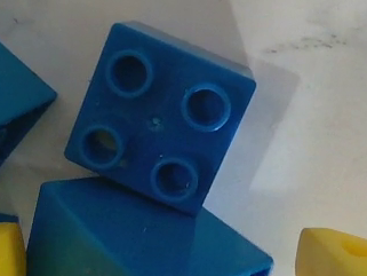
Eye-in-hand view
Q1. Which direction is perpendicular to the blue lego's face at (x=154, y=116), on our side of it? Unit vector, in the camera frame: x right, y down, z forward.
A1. [-0.15, 0.23, -0.96]

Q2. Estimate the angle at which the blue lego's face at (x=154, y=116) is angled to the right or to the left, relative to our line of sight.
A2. Left by 12 degrees.

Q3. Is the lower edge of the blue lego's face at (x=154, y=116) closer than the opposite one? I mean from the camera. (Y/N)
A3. N

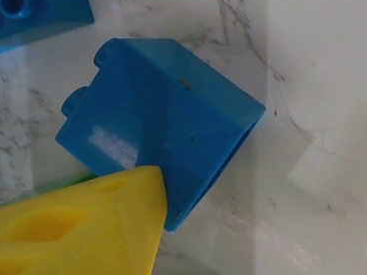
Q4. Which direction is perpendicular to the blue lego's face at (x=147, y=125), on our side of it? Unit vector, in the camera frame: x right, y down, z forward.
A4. [-0.34, 0.22, -0.91]

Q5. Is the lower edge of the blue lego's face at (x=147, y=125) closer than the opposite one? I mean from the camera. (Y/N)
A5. N

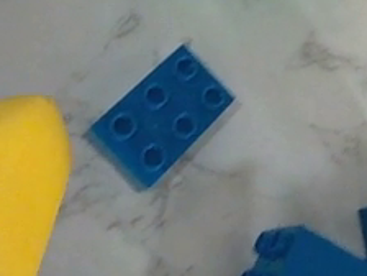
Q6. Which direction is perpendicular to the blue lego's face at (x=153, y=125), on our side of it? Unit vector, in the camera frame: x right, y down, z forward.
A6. [0.28, -0.10, -0.95]

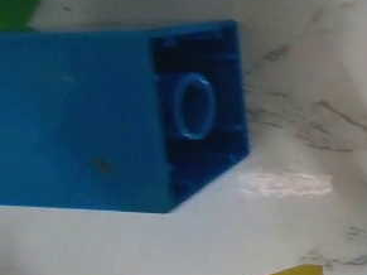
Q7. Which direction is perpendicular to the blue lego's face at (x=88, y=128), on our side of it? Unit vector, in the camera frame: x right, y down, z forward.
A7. [-0.50, 0.28, -0.82]

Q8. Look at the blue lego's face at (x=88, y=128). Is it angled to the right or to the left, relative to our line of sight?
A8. Left.

